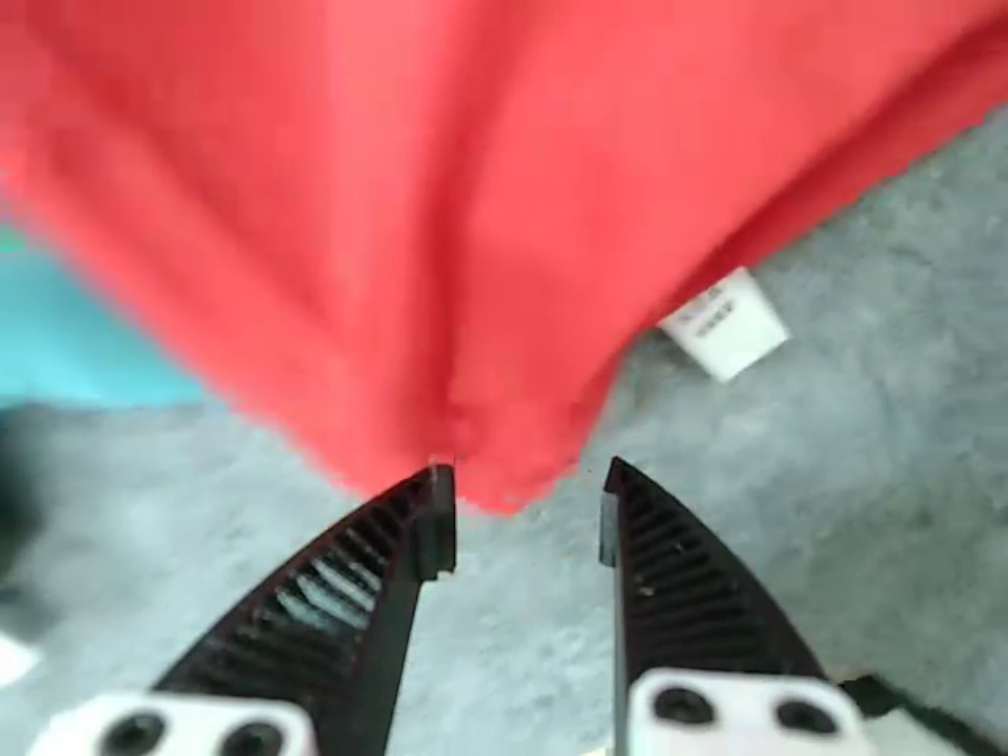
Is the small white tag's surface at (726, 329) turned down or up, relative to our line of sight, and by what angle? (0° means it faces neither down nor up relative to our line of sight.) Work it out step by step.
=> Normal (right, down, forward): (-0.01, 0.38, -0.92)
Result: 19 deg down
